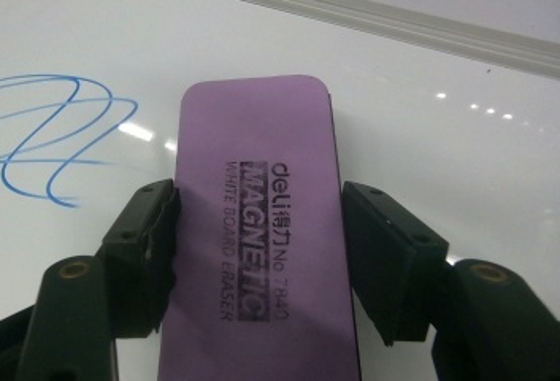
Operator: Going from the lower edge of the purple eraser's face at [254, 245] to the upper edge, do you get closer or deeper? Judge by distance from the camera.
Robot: deeper
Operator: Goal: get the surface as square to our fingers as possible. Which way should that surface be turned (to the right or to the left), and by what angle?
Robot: turn it 8 degrees to the right
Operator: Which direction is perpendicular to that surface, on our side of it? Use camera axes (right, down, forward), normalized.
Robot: (0.04, -0.31, -0.95)
